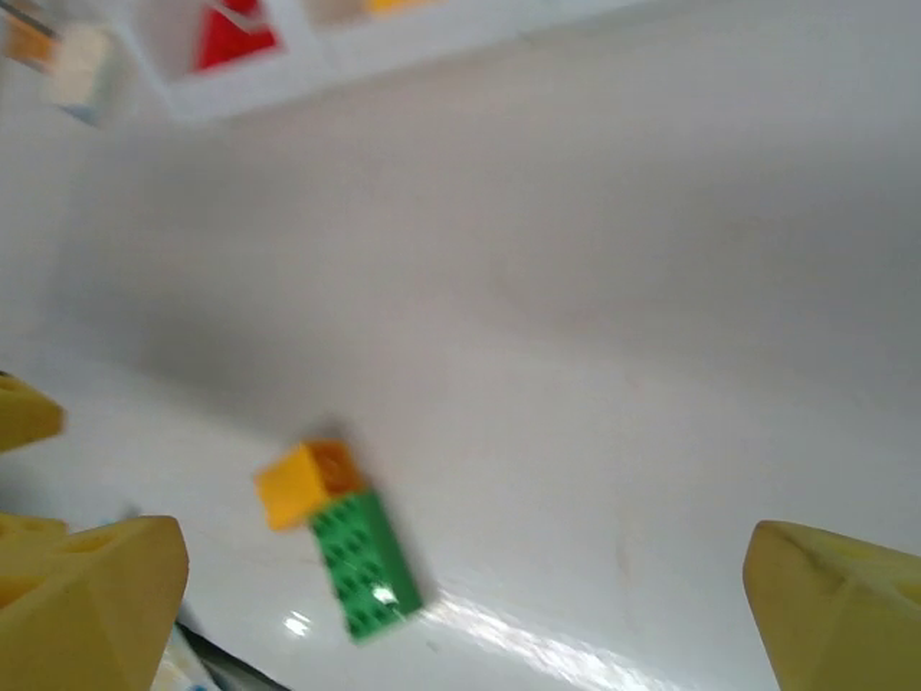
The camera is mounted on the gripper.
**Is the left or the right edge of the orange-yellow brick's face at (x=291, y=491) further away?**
left

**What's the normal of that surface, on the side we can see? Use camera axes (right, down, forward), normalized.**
[-0.45, -0.15, -0.88]

